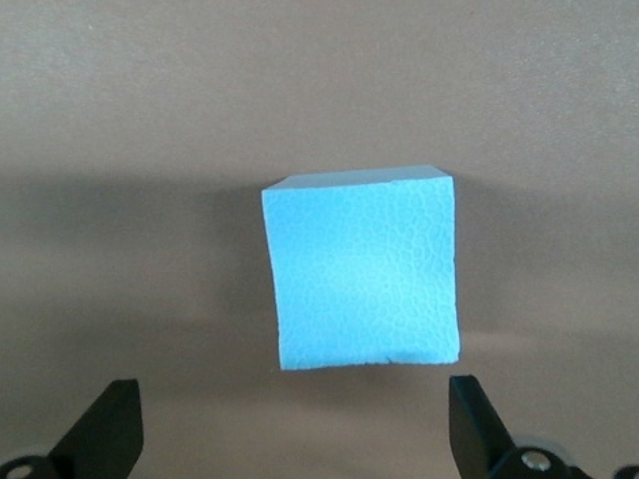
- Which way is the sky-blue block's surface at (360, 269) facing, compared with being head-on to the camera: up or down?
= down
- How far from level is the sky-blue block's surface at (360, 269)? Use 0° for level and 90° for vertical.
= 2 degrees
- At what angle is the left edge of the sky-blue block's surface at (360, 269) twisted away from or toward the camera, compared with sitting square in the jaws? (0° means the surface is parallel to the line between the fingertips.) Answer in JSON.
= {"direction": "away", "degrees": 6}
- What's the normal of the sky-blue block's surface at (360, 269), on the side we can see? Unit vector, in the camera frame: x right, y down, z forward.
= x=-0.12, y=0.15, z=-0.98
